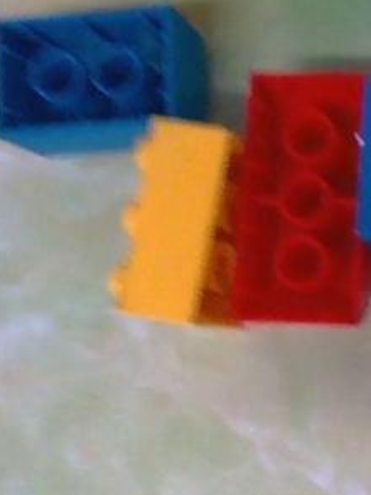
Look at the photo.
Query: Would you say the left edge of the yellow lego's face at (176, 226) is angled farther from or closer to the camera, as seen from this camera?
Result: farther
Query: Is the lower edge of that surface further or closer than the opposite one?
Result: closer
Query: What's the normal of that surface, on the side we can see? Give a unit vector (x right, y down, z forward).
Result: x=-0.44, y=-0.14, z=-0.89
